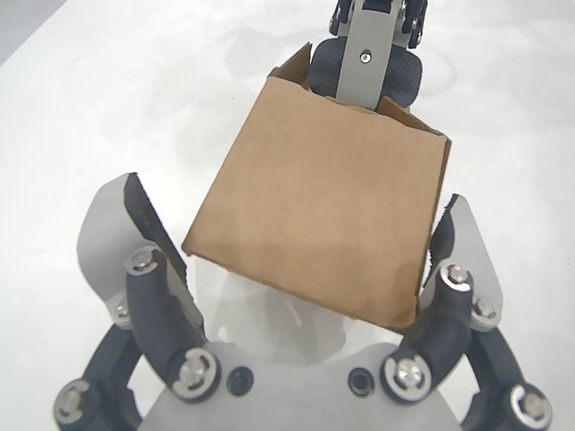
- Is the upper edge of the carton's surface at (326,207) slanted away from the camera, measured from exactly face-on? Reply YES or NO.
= YES
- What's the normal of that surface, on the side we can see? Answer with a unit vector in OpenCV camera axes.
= [-0.03, -0.26, -0.96]
